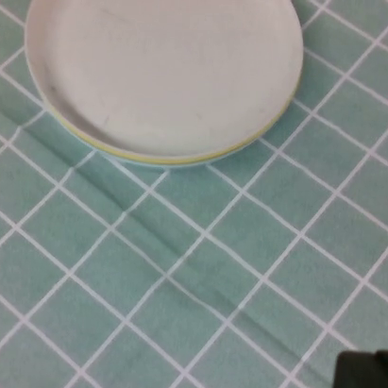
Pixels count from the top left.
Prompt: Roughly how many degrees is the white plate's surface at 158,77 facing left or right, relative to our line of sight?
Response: Right by 2°.

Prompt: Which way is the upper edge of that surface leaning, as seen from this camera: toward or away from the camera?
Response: Away from the camera.

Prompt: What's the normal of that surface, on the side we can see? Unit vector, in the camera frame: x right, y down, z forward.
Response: x=0.09, y=-0.45, z=-0.89

